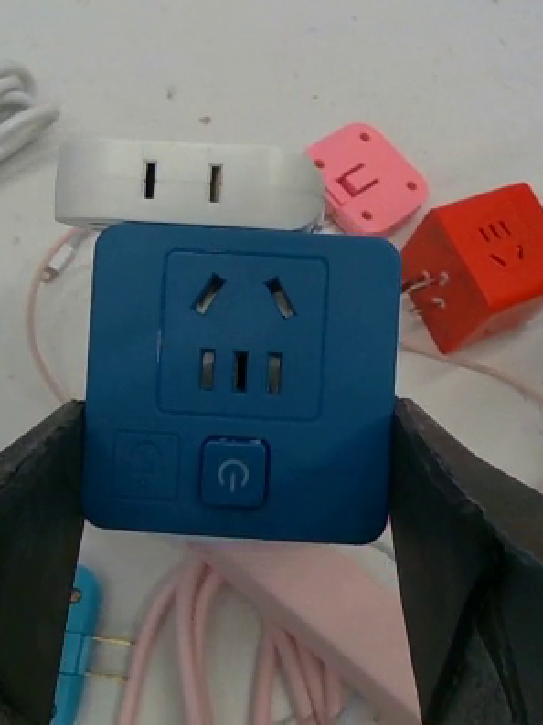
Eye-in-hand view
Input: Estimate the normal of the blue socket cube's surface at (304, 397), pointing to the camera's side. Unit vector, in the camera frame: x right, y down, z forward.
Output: (-0.05, 0.03, -1.00)
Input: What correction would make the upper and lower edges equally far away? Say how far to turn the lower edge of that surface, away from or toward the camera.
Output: Turn it 4 deg toward the camera.
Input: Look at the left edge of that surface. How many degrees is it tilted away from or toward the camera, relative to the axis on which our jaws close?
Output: 3 deg away from the camera.
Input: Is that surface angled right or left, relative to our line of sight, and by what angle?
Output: 0 deg.
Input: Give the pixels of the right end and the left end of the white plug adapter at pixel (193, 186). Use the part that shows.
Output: (324, 194) and (55, 178)
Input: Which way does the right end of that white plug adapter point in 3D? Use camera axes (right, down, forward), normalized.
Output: (1.00, 0.06, -0.02)
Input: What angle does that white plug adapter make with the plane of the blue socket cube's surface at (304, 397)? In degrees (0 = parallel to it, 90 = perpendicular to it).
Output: 2 deg.
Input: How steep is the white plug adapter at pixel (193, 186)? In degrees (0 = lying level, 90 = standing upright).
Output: 10 deg.
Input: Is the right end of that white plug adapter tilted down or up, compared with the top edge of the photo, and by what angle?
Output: 3 deg down.
